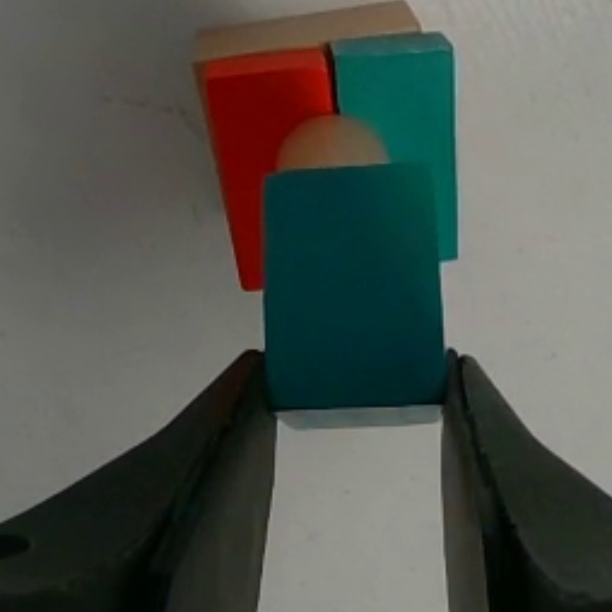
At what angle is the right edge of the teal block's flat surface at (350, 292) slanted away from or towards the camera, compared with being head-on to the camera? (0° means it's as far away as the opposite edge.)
Towards by 3°
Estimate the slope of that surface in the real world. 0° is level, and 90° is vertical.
38°
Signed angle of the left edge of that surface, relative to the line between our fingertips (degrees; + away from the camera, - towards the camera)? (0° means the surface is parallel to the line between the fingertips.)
1
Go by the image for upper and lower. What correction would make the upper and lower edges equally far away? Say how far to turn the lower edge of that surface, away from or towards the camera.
Turn it away from the camera by 7°
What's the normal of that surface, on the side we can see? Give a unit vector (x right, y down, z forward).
x=-0.11, y=-0.10, z=-0.99
